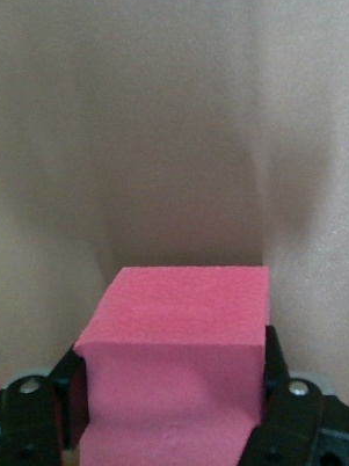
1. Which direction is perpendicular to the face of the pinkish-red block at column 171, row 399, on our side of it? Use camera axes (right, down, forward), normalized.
(-0.14, 0.25, -0.96)
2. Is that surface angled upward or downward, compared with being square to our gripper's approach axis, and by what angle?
4 degrees down
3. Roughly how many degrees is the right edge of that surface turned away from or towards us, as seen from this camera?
10 degrees towards
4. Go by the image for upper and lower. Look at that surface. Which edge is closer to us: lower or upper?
upper
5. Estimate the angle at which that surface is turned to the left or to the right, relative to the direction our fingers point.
4 degrees left
